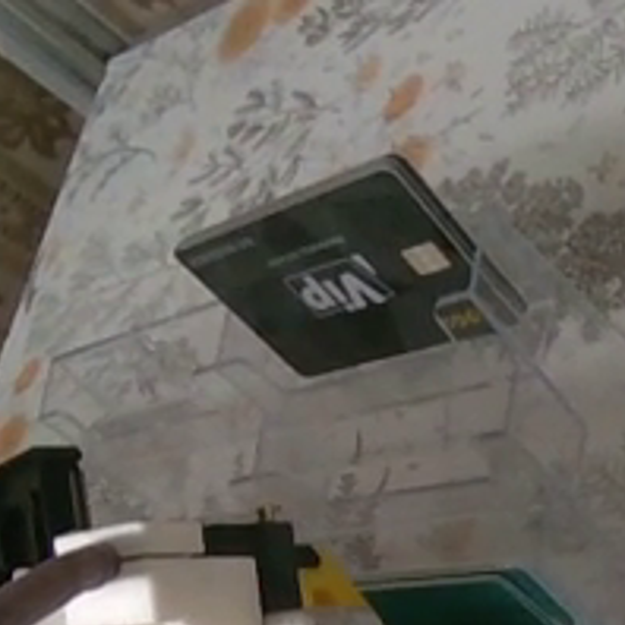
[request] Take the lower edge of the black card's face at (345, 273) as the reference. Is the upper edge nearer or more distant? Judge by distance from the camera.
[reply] nearer
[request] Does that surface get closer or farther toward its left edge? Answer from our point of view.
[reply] farther
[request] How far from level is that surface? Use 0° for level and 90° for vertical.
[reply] 80°
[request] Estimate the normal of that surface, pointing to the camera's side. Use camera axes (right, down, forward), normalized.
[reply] x=-0.35, y=0.75, z=-0.56
